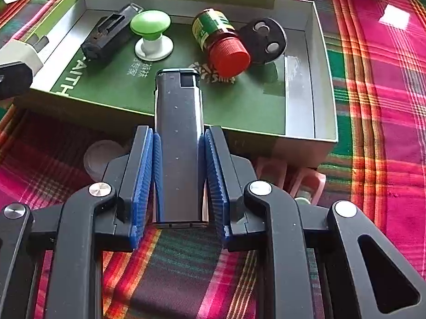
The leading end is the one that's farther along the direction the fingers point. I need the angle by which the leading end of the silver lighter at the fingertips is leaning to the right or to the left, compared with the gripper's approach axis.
left by 2°
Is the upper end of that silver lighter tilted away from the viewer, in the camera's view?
yes
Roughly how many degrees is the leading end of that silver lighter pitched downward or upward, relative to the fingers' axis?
up by 36°
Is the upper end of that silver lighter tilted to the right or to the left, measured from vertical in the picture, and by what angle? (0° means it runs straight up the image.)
left by 2°
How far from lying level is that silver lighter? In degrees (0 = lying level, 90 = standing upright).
6°
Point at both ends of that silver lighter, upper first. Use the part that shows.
x=176, y=67 and x=181, y=227
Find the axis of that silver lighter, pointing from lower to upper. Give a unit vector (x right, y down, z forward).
[-0.09, -0.94, 0.34]
